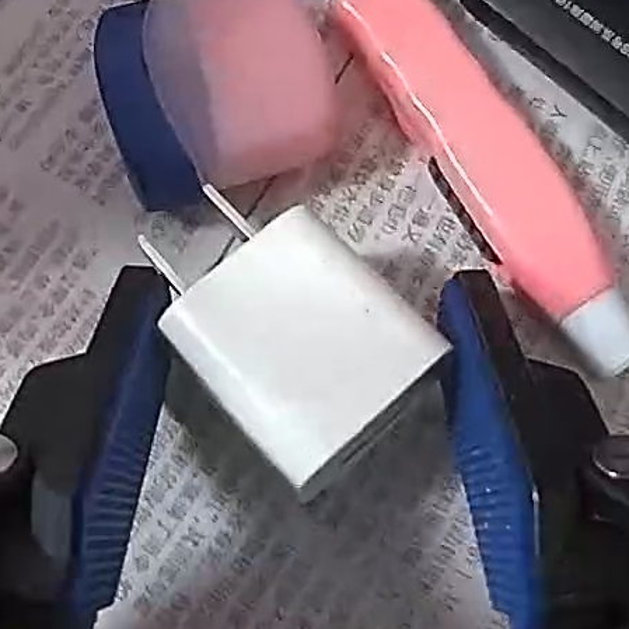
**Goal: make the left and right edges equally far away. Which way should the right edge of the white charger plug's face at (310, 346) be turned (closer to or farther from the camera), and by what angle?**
turn it farther from the camera by 3 deg

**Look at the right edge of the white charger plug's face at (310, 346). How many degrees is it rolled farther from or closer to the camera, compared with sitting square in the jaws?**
closer to the camera by 3 deg

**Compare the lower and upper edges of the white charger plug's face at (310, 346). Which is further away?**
the upper edge

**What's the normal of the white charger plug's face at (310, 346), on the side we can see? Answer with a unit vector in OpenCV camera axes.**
x=-0.04, y=-0.28, z=-0.96

